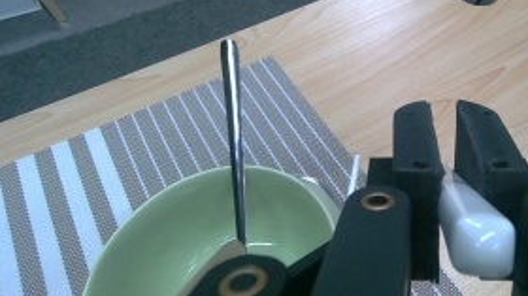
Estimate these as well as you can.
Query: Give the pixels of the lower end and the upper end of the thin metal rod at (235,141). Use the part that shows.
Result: (242,246) and (229,38)
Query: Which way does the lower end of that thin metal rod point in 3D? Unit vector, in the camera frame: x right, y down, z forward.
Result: [0.07, 1.00, 0.07]
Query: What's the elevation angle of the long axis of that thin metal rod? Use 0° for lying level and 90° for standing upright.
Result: 38°
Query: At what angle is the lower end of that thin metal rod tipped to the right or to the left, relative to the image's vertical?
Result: to the right by 4°
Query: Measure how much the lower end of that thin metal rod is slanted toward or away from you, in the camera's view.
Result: away from me by 3°
